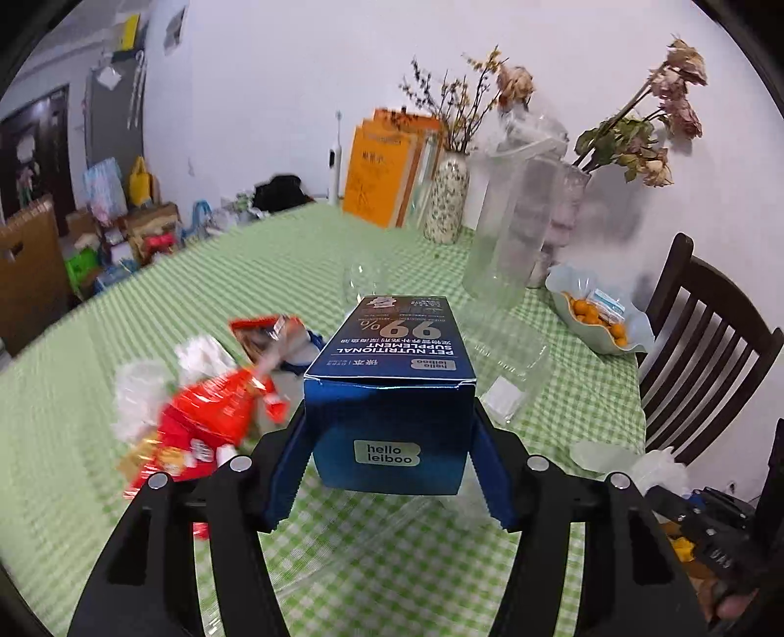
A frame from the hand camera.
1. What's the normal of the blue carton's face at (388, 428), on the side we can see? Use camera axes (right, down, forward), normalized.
(-0.05, 0.30, -0.95)
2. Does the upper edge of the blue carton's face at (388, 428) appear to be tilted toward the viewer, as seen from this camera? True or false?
true
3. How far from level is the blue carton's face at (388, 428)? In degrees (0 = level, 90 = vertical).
70 degrees
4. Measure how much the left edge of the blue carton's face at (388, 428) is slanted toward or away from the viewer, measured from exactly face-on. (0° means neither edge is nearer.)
4 degrees away from the viewer
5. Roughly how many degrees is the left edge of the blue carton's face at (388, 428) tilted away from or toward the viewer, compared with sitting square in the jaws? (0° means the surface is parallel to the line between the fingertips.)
4 degrees away from the viewer
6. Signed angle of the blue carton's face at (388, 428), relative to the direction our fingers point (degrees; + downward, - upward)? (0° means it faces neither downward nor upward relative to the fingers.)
4
